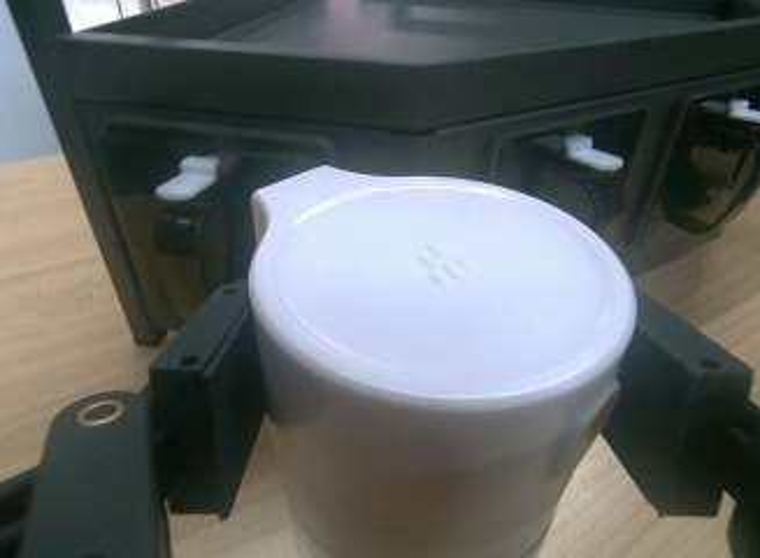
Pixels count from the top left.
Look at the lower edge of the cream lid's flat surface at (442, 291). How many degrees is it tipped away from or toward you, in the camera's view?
toward me by 50 degrees

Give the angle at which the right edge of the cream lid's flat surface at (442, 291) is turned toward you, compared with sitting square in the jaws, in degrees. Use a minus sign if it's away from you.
-2

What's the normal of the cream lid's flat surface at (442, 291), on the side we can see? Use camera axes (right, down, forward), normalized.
x=0.03, y=-0.78, z=-0.62

